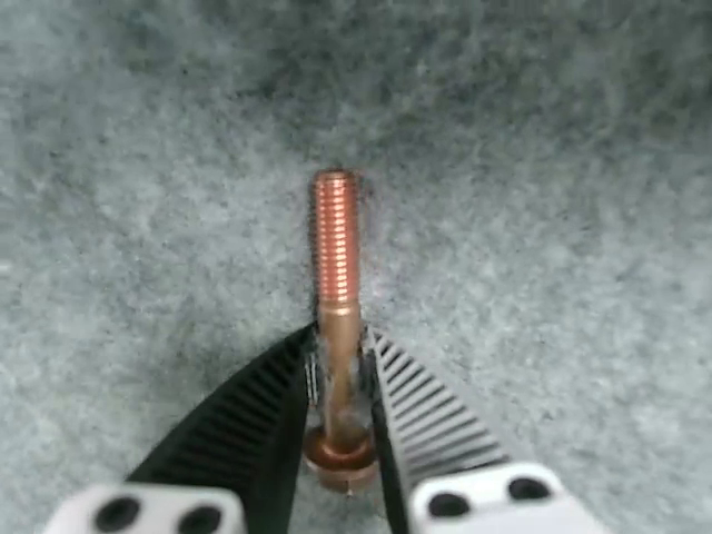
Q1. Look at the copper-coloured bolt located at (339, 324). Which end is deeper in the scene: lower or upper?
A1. Lower.

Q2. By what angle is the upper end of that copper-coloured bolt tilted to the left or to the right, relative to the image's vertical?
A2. Left by 1°.

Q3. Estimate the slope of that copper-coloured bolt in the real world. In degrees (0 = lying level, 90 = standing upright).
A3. 6°.

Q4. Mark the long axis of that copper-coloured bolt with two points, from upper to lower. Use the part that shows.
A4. (336, 169) and (342, 491)

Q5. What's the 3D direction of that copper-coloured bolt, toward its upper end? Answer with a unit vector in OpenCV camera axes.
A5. (-0.01, -0.98, -0.22)

